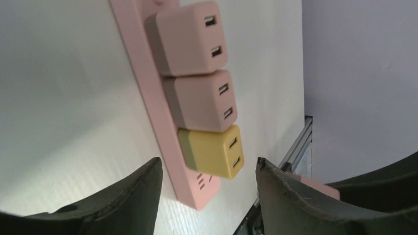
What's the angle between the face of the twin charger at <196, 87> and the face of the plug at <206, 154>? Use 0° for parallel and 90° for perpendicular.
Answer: 1 degree
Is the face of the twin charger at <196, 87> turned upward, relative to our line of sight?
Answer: no
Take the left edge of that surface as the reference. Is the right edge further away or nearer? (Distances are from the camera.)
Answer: nearer
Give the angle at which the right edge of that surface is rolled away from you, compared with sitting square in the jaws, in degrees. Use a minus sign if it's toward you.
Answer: -29
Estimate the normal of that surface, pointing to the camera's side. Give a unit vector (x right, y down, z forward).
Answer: [-0.49, 0.43, -0.76]
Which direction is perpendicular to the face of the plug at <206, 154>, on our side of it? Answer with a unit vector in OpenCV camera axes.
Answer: [-0.51, 0.42, -0.75]
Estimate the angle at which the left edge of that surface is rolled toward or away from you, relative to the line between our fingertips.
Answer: 31 degrees away
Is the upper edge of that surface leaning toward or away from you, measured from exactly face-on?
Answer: toward
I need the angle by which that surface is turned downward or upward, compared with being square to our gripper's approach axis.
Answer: 18 degrees up
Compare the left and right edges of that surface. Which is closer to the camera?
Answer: right
